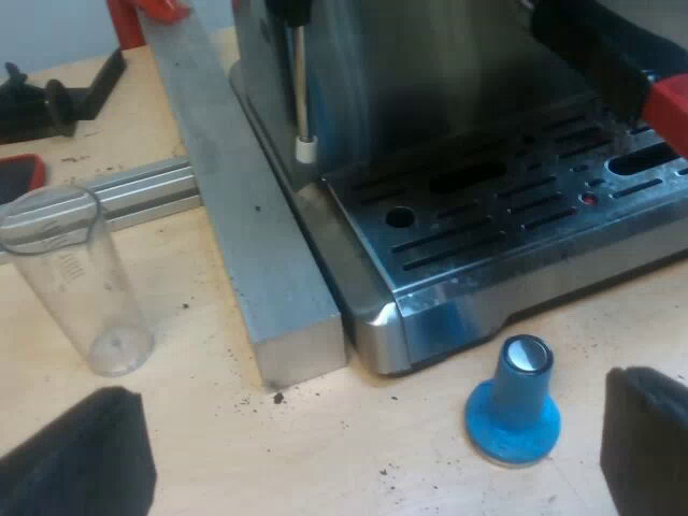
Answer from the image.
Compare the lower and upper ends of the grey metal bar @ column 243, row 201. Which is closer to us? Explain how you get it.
Ends: upper column 161, row 3; lower column 316, row 377
Axis, lower to upper (right, down, forward): [-0.35, -0.66, 0.67]
Result: lower
